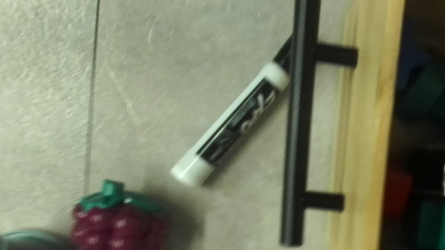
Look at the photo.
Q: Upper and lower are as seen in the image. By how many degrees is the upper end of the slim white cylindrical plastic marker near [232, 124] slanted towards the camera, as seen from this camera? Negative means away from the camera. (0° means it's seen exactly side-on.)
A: 2
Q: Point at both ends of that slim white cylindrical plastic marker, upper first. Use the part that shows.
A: [283, 68] and [180, 182]
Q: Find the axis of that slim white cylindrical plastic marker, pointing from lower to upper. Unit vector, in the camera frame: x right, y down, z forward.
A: [0.66, -0.75, -0.05]
